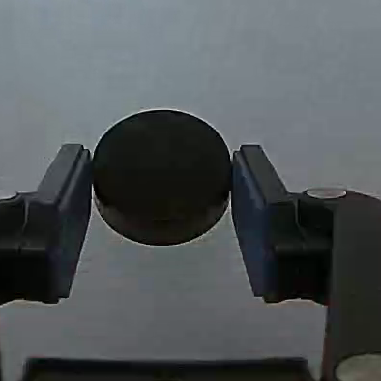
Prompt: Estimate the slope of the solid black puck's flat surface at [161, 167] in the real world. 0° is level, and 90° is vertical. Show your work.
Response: Normal (right, down, forward): (0.02, -0.48, -0.88)
Up: (0.08, -0.56, -0.83)
Result: 7°.

